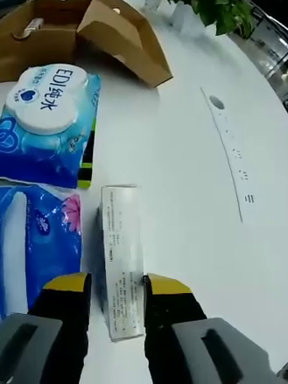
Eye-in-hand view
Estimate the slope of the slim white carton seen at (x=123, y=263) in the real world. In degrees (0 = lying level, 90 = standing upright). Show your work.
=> Ends: upper (x=117, y=185); lower (x=129, y=341)
Axis, lower to upper (right, down, forward): [-0.13, -0.87, 0.47]
Up: [0.36, -0.31, -0.88]
Result: 11 degrees
